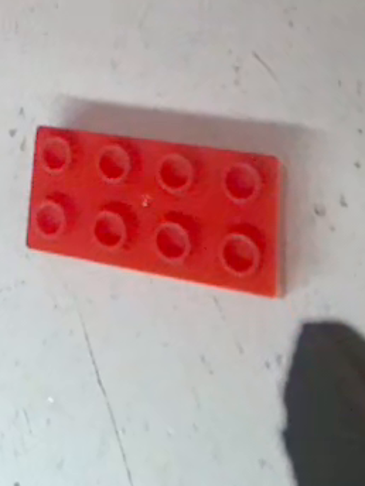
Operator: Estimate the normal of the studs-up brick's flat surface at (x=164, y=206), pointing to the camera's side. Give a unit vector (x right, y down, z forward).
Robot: [-0.19, -0.08, -0.98]
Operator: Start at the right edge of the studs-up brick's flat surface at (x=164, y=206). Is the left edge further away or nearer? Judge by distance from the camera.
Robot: further away
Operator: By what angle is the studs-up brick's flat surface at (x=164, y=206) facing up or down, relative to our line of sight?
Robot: 6° up
